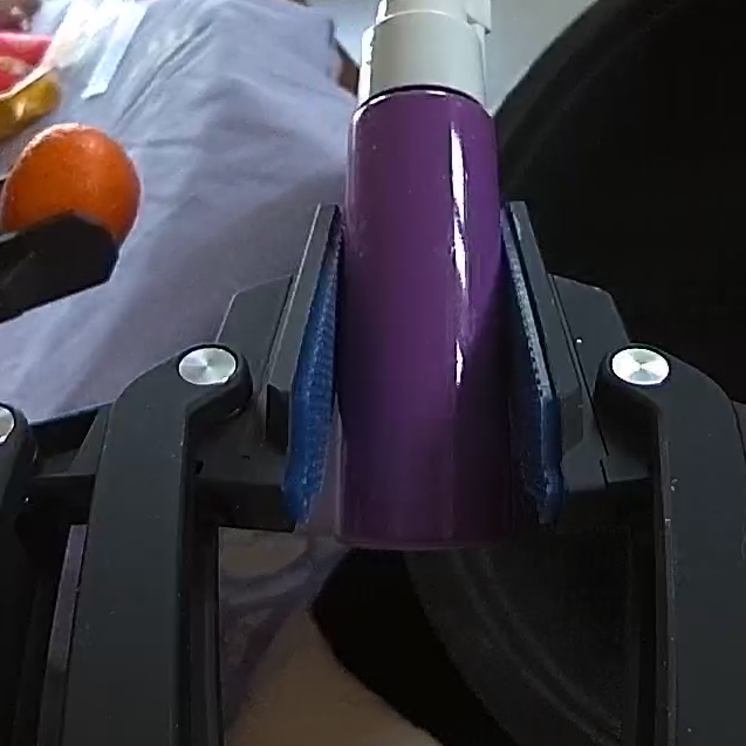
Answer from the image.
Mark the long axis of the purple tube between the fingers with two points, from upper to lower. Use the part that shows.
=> (x=424, y=87) and (x=422, y=548)
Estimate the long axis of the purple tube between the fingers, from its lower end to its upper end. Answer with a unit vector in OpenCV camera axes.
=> x=0.04, y=-0.96, z=0.27
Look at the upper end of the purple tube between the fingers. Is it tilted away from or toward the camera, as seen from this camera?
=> Away.
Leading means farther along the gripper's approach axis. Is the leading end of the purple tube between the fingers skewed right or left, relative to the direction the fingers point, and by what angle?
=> 1° right.
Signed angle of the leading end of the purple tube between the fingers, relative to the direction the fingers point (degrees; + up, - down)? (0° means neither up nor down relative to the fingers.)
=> 35
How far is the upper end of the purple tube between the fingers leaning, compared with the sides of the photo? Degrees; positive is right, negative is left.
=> 0
